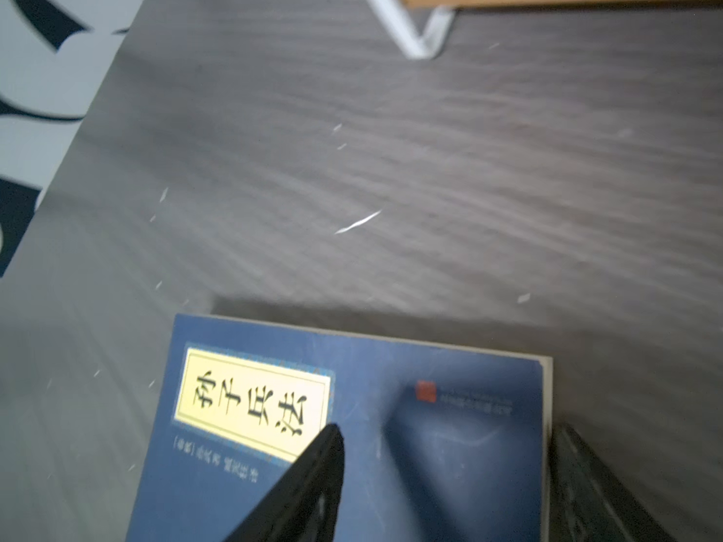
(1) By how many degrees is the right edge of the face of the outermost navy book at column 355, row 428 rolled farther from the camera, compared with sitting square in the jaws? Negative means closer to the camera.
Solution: -25
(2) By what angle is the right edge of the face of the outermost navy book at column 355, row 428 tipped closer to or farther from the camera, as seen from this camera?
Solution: Closer to the camera by 40°
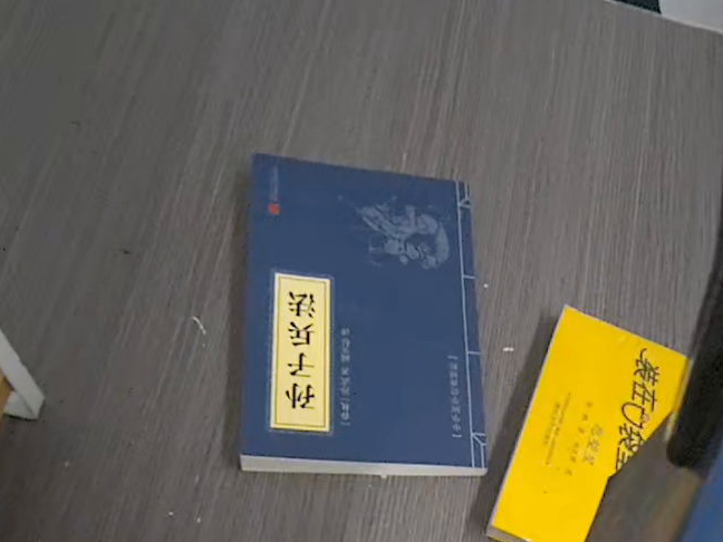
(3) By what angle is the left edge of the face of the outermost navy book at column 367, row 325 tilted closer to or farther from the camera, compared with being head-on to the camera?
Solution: Closer to the camera by 6°
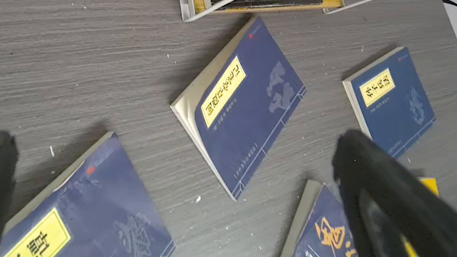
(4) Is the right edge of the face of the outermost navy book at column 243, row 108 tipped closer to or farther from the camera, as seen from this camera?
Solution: Farther from the camera
